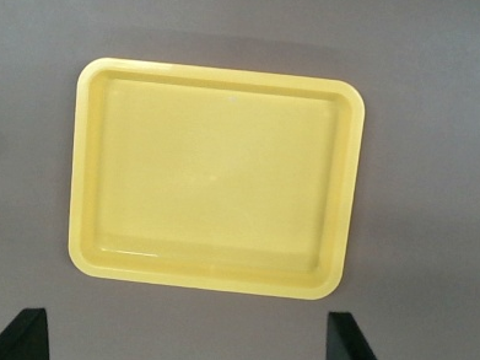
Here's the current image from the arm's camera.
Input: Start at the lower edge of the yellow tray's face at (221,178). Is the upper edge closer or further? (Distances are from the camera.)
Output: Closer.
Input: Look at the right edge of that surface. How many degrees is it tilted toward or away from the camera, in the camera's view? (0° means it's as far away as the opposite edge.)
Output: 2° toward the camera.
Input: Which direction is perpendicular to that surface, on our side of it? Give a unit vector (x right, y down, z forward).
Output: x=0.00, y=0.20, z=-0.98
